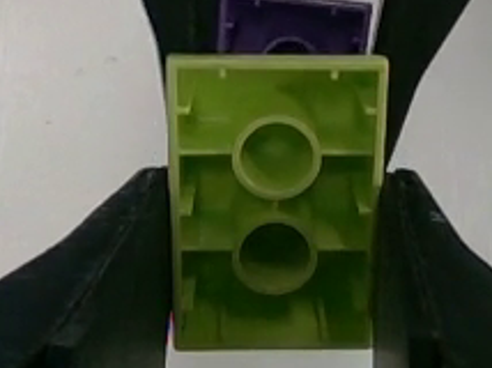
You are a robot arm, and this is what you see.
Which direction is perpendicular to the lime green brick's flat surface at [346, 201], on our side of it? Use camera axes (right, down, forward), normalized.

x=-0.02, y=0.34, z=-0.94

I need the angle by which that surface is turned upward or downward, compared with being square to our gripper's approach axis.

36 deg upward.

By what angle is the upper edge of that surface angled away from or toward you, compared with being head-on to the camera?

21 deg toward me.

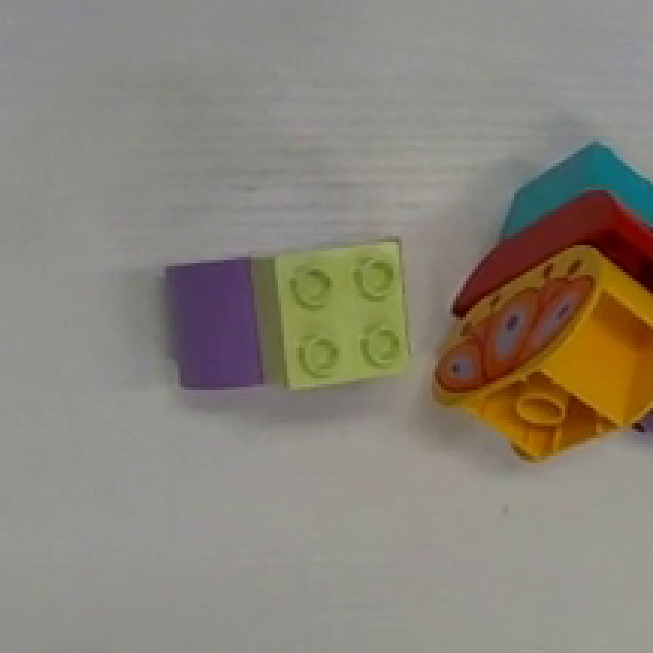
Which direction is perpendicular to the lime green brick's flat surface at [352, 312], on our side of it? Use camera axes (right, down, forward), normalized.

x=0.38, y=0.03, z=-0.92

